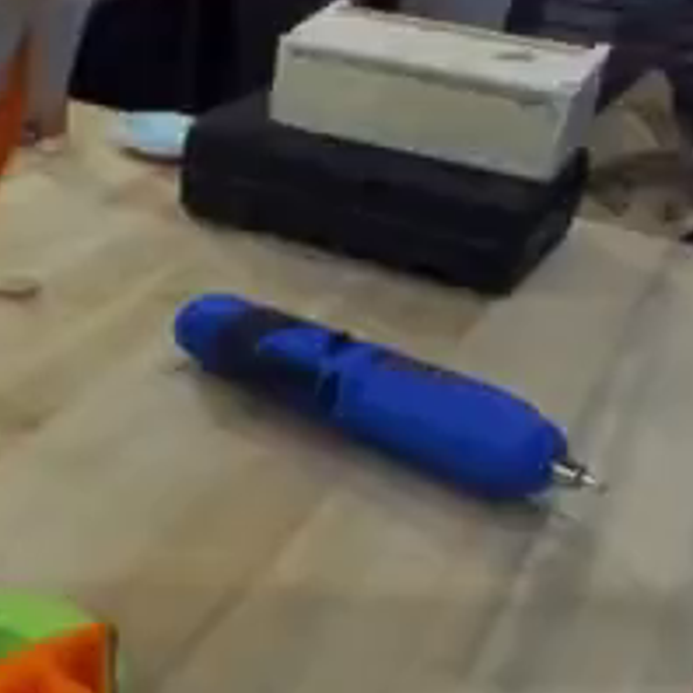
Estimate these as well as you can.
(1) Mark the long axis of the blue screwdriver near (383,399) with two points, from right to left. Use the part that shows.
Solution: (599,486) and (176,316)
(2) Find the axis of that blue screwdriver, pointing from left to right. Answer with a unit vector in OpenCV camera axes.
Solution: (0.81, 0.32, -0.48)
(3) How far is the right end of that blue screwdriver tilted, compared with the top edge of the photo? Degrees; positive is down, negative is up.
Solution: 22
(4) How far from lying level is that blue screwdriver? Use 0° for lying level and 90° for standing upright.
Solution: 2 deg
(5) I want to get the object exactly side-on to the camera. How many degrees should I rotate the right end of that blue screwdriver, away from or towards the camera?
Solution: turn it away from the camera by 27 deg
